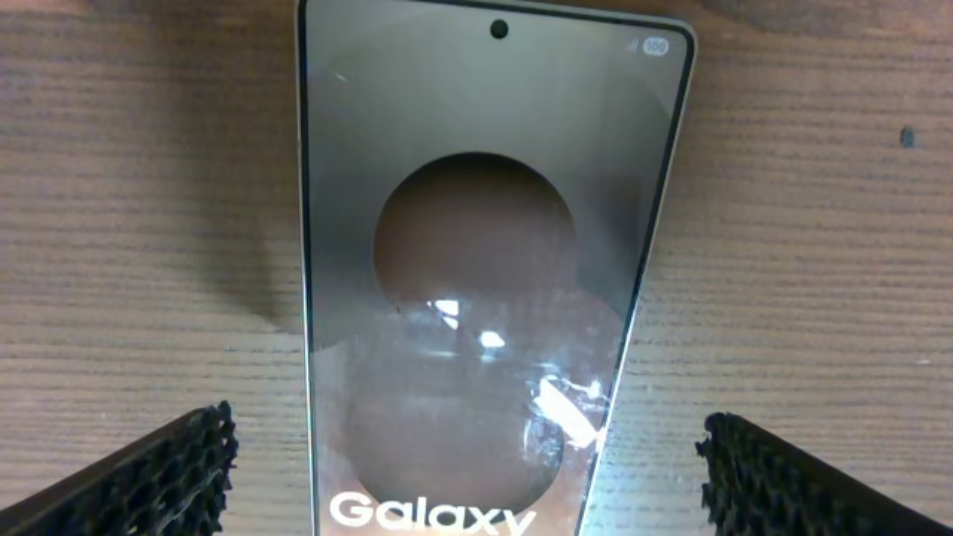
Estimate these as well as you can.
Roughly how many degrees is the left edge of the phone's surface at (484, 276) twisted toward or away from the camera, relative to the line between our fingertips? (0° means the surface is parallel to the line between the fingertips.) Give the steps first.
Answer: Normal (right, down, forward): (0.02, 0.31, -0.95)
Line between the fingertips: (1.00, 0.01, -0.01)
Result: toward by 1°
